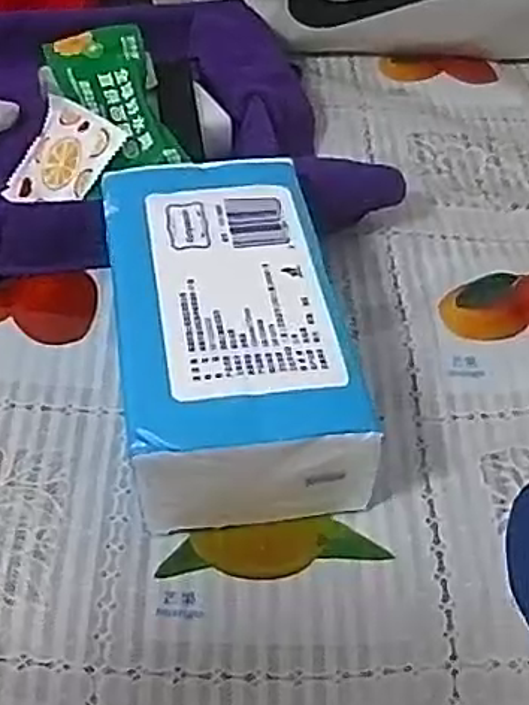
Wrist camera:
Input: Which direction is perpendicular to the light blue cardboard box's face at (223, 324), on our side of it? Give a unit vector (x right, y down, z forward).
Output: (0.06, -0.65, -0.76)
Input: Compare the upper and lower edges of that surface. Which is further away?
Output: The upper edge
